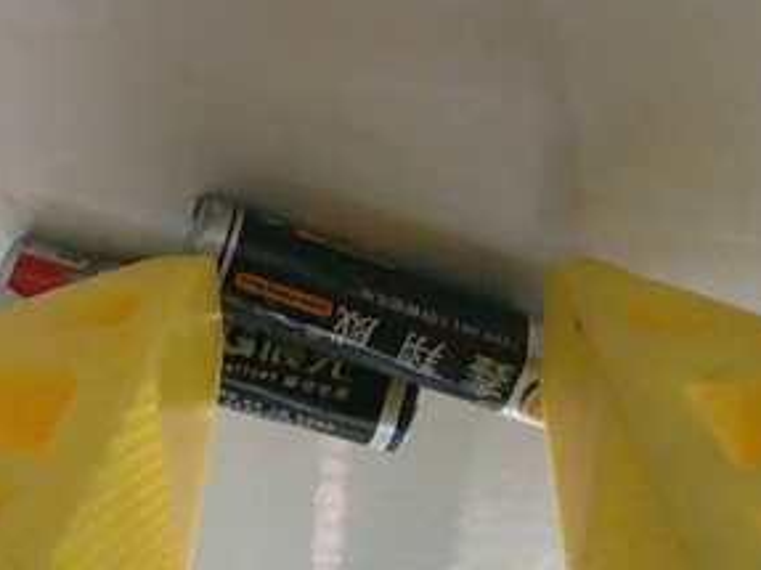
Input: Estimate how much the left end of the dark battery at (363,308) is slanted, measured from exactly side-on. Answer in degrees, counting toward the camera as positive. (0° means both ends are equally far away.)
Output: 14
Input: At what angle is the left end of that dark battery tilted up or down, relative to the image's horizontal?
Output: up by 22°
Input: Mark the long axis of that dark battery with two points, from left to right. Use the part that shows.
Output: (183,235) and (551,384)
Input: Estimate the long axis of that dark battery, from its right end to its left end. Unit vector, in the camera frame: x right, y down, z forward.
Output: (-0.91, -0.35, -0.23)
